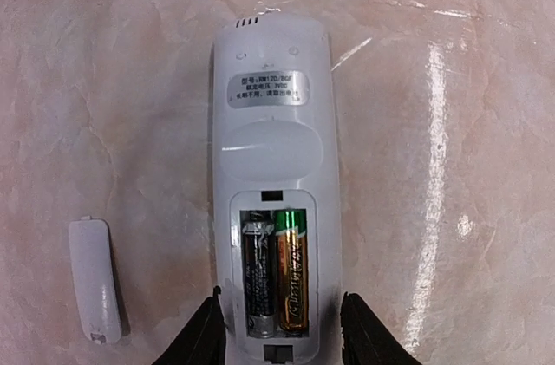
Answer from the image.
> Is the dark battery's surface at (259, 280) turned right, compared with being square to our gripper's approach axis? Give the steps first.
Normal (right, down, forward): x=-0.15, y=-0.01, z=-0.99
Fingers: x=0.00, y=-0.51, z=0.86
Result: No
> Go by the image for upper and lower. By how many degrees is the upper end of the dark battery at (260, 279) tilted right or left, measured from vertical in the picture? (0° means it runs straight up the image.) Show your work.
Ends: upper (258, 221); lower (261, 337)
Result: Left by 1°
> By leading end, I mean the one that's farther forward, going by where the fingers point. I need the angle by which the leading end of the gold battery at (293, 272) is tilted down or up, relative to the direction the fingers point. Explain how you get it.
Ends: upper (292, 210); lower (294, 333)
Axis, lower to upper (right, down, forward): x=-0.02, y=-1.00, z=0.02
Fingers: x=0.00, y=-0.51, z=0.86
Result: Up by 58°
